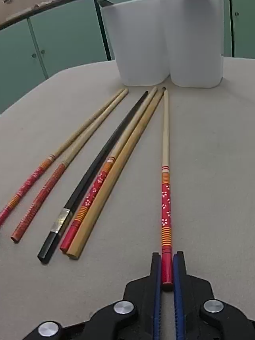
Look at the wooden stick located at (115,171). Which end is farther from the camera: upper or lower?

Upper

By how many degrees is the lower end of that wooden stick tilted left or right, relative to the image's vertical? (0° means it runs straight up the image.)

Left by 28 degrees

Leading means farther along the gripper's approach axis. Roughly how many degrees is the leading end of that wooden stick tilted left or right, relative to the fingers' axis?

Right by 15 degrees

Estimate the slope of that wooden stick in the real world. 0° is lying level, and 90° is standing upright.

0 degrees

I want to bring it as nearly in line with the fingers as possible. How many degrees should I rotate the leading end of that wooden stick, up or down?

Turn it down by 34 degrees

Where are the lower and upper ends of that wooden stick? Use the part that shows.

(72,258) and (164,87)

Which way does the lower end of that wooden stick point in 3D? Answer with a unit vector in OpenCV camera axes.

x=-0.33, y=0.66, z=-0.68

